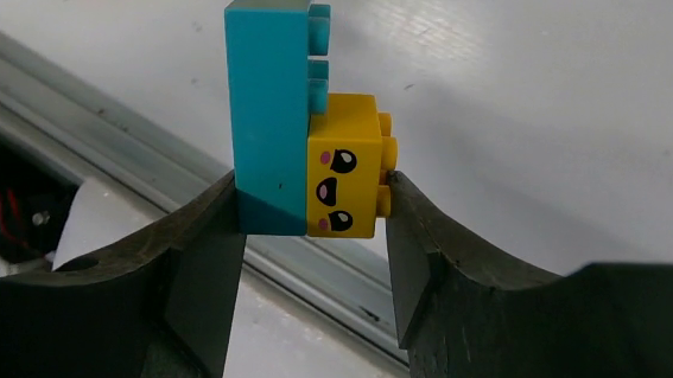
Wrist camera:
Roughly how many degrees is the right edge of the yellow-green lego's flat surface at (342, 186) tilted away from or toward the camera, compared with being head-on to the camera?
2° away from the camera
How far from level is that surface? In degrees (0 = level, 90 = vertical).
28°
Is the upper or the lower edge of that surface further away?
the lower edge
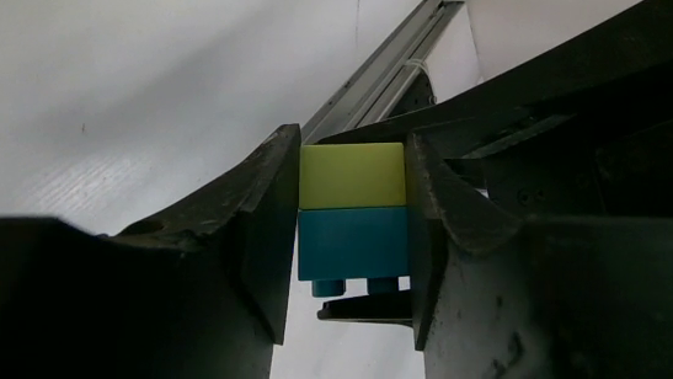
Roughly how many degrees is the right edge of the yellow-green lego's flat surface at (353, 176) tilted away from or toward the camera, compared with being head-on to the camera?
3° away from the camera
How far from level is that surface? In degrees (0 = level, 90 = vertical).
55°
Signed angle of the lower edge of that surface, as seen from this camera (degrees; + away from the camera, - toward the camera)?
-5
